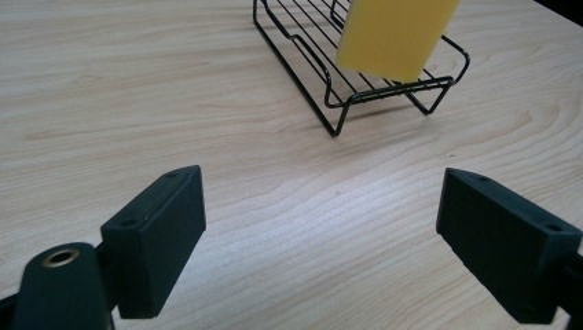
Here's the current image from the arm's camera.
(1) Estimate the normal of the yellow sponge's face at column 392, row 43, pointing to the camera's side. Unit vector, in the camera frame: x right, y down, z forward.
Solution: x=-0.13, y=0.75, z=-0.65
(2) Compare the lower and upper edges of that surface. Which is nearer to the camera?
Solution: upper
